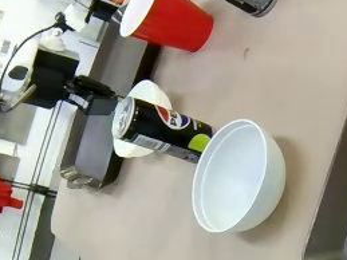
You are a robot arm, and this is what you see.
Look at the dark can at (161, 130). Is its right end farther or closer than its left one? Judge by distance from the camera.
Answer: Farther
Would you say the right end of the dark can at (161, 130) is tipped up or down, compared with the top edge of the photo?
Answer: Down
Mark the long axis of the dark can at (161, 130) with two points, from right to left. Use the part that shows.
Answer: (207, 146) and (114, 114)
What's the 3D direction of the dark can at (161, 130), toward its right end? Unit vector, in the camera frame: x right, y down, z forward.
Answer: x=0.84, y=0.32, z=0.43
